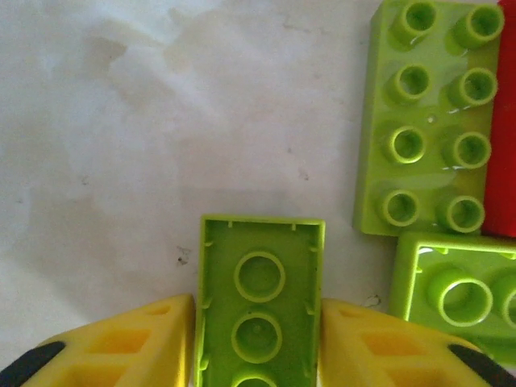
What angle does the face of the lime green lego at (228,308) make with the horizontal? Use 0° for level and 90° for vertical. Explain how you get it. Normal (right, down, forward): [-0.03, 0.03, -1.00]
Up: [-0.01, 0.00, -1.00]
Result: 2 degrees
